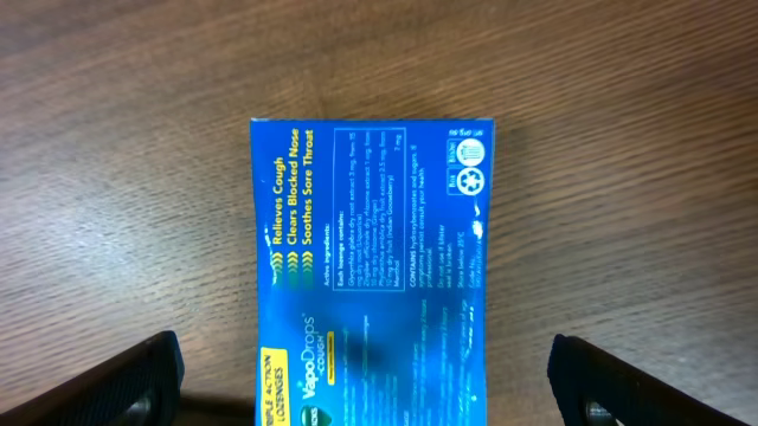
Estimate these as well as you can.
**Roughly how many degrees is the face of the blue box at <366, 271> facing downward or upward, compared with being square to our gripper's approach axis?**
upward by 21 deg

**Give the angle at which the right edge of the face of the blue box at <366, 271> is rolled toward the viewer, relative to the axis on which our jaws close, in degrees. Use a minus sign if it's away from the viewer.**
0

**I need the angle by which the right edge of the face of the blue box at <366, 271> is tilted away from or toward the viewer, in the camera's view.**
toward the viewer by 2 deg

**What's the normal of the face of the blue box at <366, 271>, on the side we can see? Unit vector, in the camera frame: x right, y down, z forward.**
(-0.01, 0.07, -1.00)

